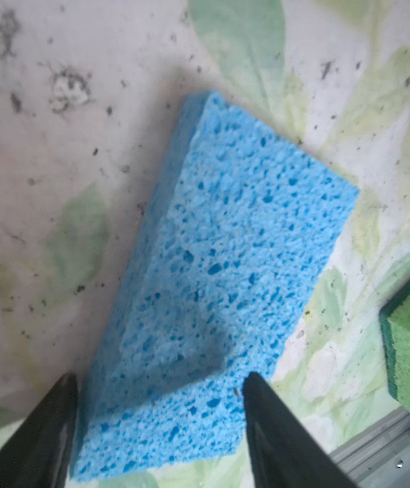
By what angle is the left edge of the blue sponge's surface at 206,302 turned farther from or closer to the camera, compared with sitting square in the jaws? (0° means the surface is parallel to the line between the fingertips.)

20° closer.

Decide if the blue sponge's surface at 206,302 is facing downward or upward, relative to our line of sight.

Down.

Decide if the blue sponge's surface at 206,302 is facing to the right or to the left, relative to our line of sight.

Right.

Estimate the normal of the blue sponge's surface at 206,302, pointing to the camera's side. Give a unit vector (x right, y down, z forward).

[0.49, 0.33, -0.80]

